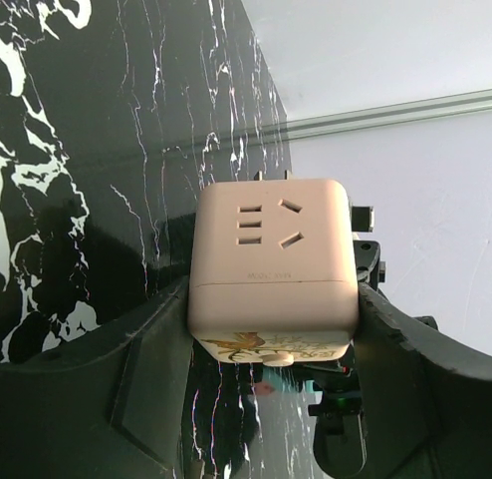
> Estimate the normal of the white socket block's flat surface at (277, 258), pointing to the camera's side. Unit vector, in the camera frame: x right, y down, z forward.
x=-0.09, y=-0.42, z=-0.90
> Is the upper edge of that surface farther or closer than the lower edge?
Farther
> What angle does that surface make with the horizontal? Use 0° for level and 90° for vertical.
79°
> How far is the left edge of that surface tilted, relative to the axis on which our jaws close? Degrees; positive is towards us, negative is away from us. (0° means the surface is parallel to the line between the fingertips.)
-1
